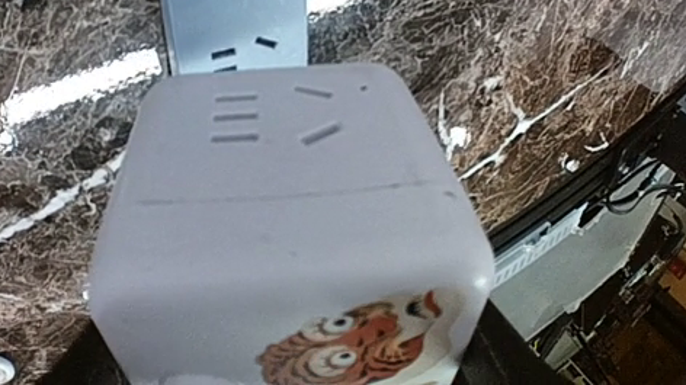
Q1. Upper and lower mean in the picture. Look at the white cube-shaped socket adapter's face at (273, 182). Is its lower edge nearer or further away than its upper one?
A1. Nearer

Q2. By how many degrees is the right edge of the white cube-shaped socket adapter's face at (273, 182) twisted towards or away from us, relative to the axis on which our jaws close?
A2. 1° towards

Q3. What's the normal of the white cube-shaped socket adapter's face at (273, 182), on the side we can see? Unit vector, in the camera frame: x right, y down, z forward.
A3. x=0.02, y=-0.74, z=-0.67

